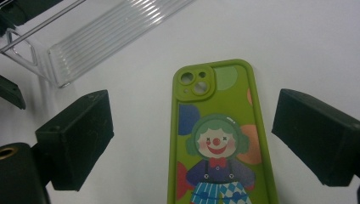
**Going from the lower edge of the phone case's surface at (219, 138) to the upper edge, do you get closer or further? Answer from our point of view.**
further

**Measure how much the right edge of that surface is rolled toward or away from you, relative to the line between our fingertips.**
toward by 15 deg

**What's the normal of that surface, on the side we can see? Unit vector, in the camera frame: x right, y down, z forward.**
(-0.25, -0.45, -0.86)

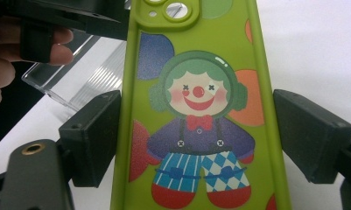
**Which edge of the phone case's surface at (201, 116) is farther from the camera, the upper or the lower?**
upper

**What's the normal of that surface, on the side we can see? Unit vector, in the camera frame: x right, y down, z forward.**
(-0.07, -0.25, -0.97)

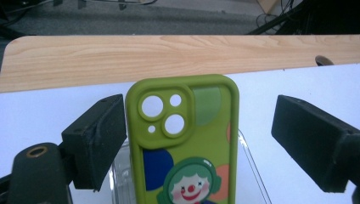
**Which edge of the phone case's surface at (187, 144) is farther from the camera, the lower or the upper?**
lower

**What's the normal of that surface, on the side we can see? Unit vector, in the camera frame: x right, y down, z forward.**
(0.29, 0.14, -0.95)

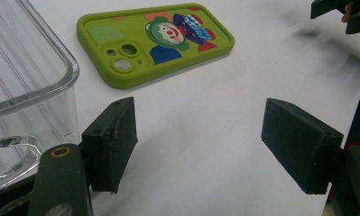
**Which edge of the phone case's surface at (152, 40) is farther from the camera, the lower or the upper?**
upper

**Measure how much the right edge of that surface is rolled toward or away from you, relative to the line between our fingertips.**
away by 18 deg

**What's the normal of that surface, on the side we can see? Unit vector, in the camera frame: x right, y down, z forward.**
(0.30, -0.52, -0.80)

